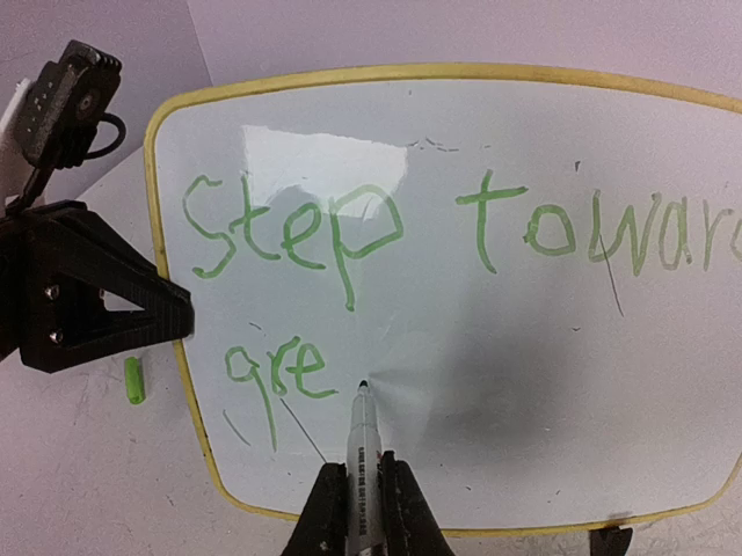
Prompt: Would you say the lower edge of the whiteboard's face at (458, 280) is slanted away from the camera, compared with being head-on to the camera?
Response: yes

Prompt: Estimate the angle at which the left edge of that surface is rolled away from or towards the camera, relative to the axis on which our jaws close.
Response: away from the camera by 11°

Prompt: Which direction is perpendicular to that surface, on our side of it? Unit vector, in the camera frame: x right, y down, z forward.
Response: [-0.16, 0.28, -0.95]

